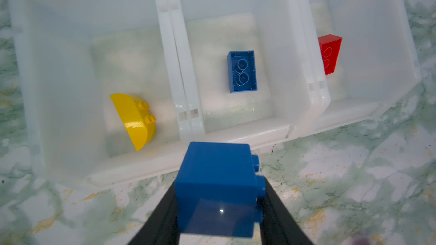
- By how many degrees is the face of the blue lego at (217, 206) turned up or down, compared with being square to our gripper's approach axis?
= Up by 17 deg.
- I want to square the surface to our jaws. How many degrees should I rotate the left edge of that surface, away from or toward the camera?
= Turn it toward the camera by 2 deg.
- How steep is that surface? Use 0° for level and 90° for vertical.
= 15 deg.
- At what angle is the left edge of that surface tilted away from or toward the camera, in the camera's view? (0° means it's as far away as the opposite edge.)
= Away from the camera by 3 deg.
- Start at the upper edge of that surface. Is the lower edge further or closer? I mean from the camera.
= Further.
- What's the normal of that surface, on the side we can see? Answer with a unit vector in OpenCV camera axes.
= [-0.04, 0.33, -0.94]
